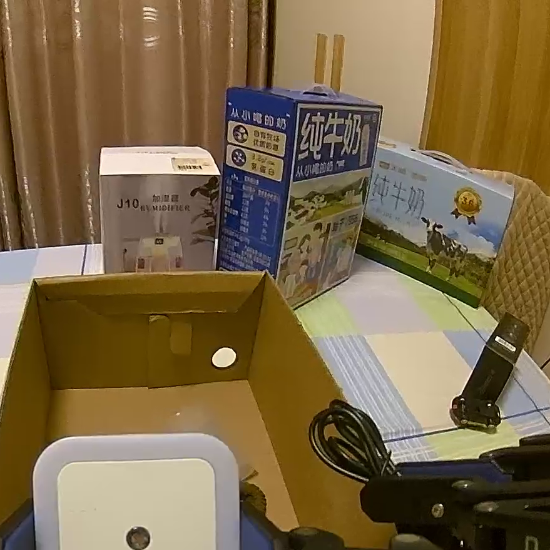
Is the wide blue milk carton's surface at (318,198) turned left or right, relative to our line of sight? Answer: right
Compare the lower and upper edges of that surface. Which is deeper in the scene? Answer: lower
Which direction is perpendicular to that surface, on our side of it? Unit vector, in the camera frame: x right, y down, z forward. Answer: x=0.79, y=0.38, z=-0.49
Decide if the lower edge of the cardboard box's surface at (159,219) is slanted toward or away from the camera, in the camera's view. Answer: away
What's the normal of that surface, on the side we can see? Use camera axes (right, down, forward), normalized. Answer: x=0.29, y=0.49, z=-0.83
